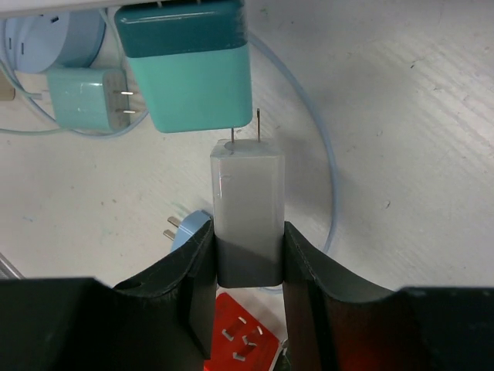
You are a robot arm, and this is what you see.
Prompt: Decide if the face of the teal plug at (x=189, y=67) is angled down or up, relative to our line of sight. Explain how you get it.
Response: Normal (right, down, forward): [-0.02, 0.61, -0.79]
Result: down

